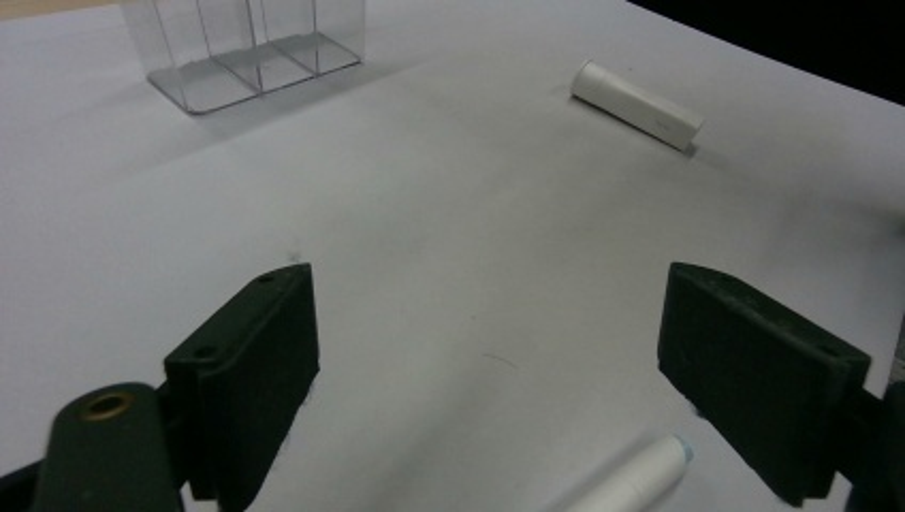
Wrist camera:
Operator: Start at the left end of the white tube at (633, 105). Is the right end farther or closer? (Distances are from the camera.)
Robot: closer
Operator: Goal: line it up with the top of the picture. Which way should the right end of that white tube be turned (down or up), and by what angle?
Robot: turn it 25 degrees up
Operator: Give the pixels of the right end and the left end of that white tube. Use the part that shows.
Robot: (695, 134) and (575, 77)
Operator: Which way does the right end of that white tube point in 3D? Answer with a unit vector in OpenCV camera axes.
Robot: x=0.78, y=0.53, z=-0.32
